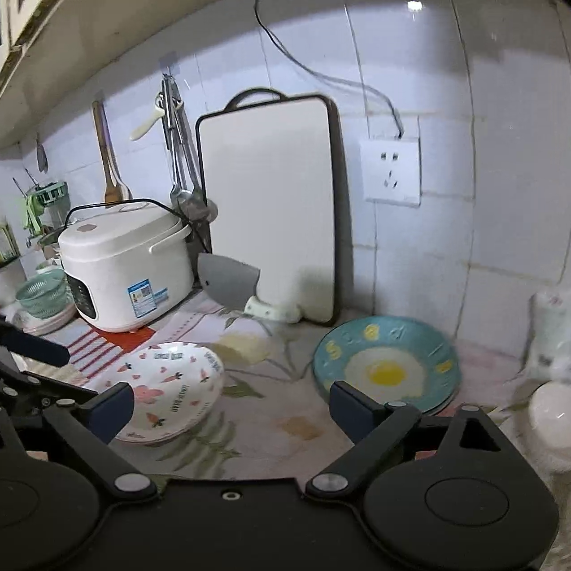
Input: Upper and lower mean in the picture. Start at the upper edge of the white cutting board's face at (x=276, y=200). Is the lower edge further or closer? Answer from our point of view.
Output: Further
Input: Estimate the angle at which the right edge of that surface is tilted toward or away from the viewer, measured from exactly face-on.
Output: 35 degrees toward the viewer
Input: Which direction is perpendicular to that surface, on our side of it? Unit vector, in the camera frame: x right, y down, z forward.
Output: [-0.55, 0.31, -0.77]
